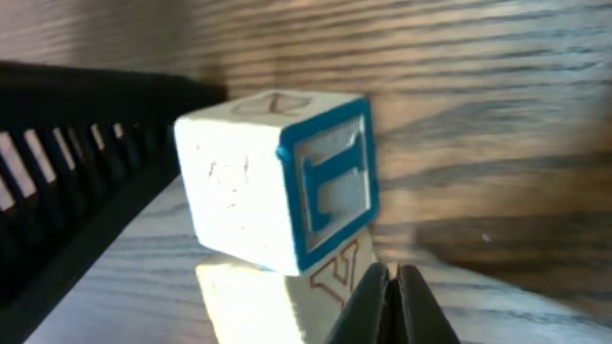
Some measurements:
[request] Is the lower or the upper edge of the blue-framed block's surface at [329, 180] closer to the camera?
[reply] Upper
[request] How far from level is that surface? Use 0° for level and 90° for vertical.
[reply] 84 degrees
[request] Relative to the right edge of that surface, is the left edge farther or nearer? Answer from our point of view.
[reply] Nearer
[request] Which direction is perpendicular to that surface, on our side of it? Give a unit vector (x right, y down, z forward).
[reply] [0.68, 0.20, -0.70]
